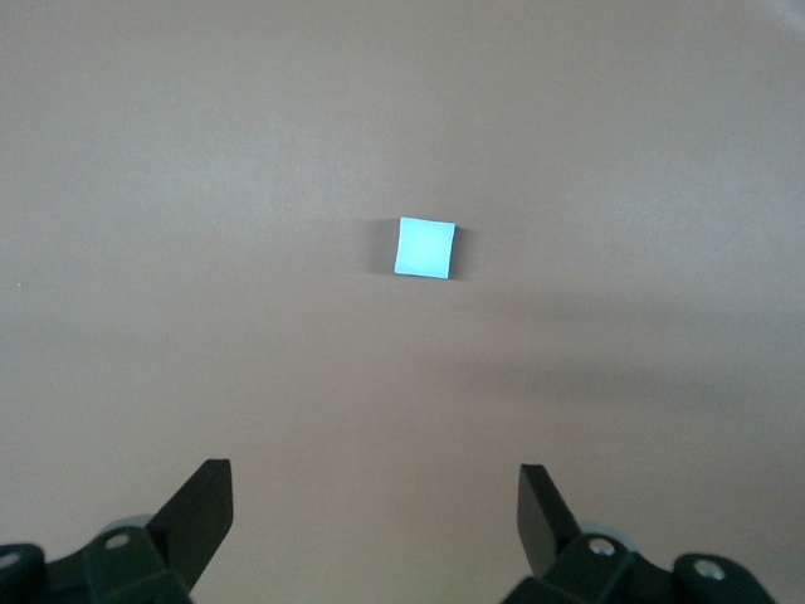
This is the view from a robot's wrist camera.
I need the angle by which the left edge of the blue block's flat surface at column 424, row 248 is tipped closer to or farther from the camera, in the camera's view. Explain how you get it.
Normal (right, down, forward): [0.01, 0.10, -0.99]
Result: 3 degrees closer
